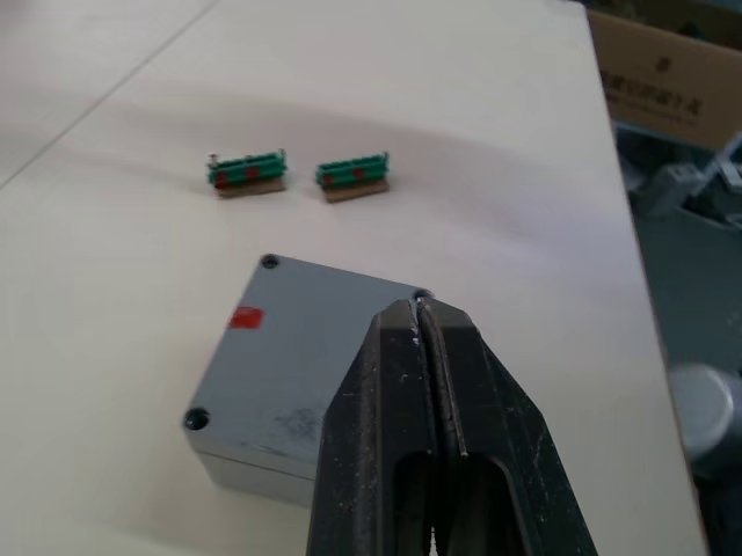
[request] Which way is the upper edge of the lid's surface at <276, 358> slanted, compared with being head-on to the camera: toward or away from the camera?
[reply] Away from the camera
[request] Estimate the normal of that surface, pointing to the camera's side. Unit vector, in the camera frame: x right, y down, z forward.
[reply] [0.10, -0.62, -0.78]
